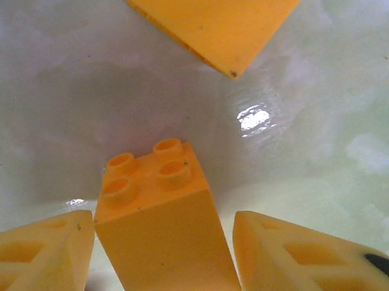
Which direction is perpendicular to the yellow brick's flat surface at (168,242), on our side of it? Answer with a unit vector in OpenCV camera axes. [0.16, 0.42, -0.90]
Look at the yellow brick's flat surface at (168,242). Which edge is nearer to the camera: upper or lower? upper
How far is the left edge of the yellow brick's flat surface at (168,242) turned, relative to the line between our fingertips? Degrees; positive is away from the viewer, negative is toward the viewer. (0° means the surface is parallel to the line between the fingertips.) -4
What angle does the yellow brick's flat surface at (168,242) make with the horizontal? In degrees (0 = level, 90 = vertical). 2°
